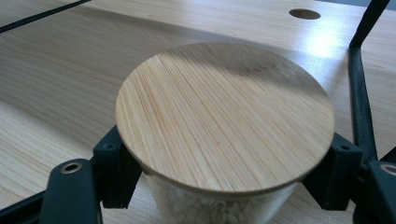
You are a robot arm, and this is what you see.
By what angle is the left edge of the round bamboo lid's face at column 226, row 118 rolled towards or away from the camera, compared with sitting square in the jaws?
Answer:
0°
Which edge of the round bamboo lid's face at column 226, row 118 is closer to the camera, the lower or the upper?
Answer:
lower
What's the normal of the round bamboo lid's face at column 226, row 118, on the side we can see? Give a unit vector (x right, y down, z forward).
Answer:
[0.01, -0.68, -0.73]
